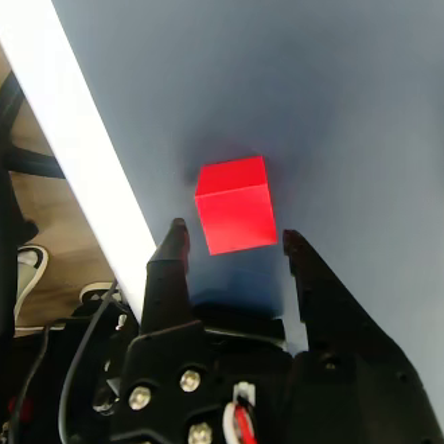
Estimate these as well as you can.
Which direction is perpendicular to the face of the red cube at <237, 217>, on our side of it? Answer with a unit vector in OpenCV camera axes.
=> (-0.02, 0.35, -0.94)
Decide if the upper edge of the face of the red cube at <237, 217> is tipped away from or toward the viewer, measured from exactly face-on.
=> toward
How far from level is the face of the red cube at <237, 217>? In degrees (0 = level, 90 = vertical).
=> 5 degrees
